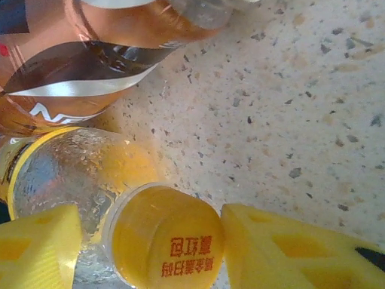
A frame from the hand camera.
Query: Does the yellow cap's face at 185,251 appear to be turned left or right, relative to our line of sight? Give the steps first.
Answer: Normal (right, down, forward): (0.61, 0.14, -0.78)
Result: right
